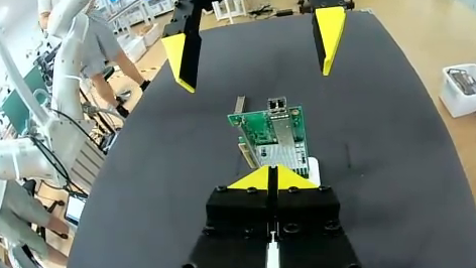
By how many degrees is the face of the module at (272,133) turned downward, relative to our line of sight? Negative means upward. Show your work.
Normal (right, down, forward): (-0.22, 0.72, -0.65)
Result: 47
